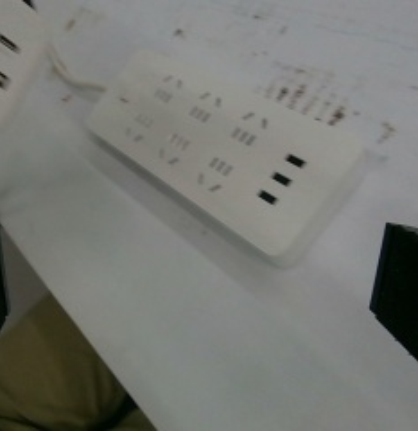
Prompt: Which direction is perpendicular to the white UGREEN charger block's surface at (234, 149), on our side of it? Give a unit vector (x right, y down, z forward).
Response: x=-0.36, y=-0.34, z=-0.87

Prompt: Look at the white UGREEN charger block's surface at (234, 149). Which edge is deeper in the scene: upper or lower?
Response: Upper

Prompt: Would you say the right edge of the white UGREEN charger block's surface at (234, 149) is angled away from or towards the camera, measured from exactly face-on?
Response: Towards

